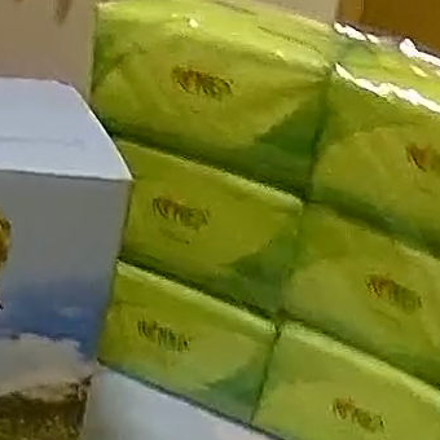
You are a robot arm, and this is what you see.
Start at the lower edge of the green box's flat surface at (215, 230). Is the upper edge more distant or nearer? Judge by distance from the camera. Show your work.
Normal (right, down, forward): (-0.29, 0.35, -0.89)
Result: Nearer
